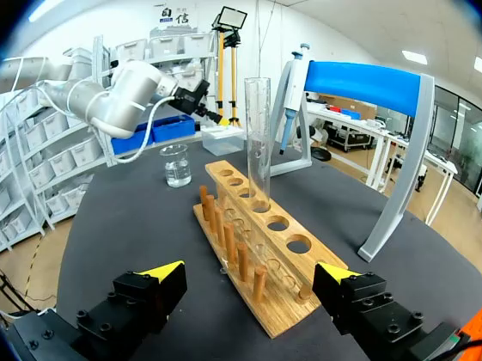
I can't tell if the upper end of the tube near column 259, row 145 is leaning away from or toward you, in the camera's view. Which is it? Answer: toward
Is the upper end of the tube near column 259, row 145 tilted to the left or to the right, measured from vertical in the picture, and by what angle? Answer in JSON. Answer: {"direction": "left", "degrees": 2}
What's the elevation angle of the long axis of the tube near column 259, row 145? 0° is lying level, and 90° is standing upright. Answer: 88°
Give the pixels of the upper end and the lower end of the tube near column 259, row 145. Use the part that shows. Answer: column 257, row 78 and column 260, row 212
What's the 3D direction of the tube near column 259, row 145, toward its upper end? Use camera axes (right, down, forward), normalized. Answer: x=-0.08, y=-0.86, z=-0.51
